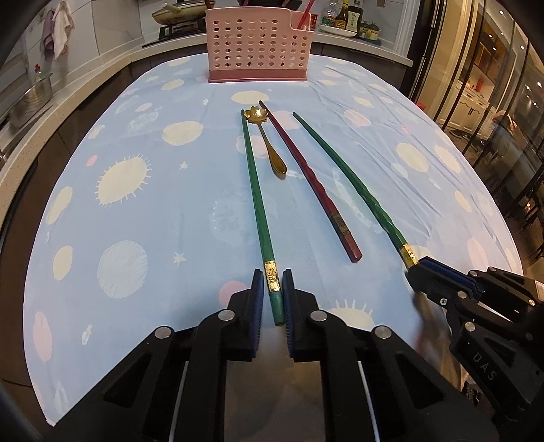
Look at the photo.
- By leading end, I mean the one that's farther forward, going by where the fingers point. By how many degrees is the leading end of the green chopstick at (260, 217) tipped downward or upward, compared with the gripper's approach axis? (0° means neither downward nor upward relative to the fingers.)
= up by 42°
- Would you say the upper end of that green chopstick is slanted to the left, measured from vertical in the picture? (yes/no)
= yes
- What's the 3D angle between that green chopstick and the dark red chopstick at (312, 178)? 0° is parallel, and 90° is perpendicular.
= 8°
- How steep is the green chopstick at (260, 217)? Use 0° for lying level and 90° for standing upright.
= 1°
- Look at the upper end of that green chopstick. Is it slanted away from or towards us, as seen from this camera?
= away
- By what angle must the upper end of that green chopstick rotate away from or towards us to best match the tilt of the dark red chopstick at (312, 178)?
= turn it towards us by 1°
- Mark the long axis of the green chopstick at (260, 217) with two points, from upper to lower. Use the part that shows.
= (242, 110) and (281, 324)
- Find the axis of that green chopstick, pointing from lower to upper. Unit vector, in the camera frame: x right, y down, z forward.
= (-0.18, -0.83, 0.53)
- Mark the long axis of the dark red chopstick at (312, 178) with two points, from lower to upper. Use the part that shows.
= (358, 261) and (259, 101)
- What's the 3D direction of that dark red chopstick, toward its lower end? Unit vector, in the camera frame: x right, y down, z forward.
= (0.31, 0.80, -0.51)
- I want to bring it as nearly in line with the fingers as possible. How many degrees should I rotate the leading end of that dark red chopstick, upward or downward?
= turn it down by 41°
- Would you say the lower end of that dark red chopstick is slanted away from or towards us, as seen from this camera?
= towards
